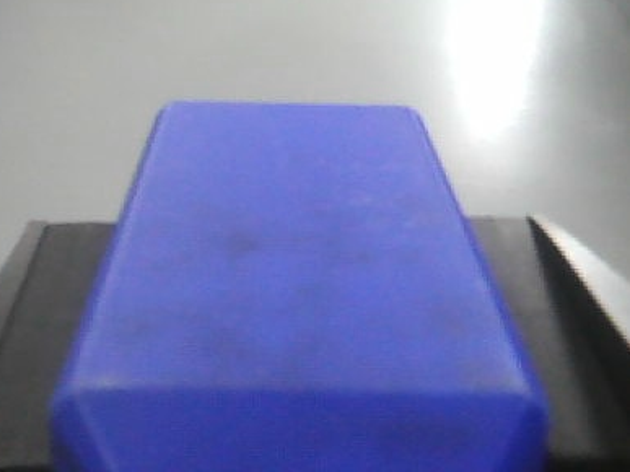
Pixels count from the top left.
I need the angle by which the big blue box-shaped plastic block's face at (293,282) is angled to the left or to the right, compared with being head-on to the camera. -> 1 deg right
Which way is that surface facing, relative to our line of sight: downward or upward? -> Up
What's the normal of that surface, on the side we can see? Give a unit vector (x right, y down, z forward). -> [0.02, -0.80, -0.59]
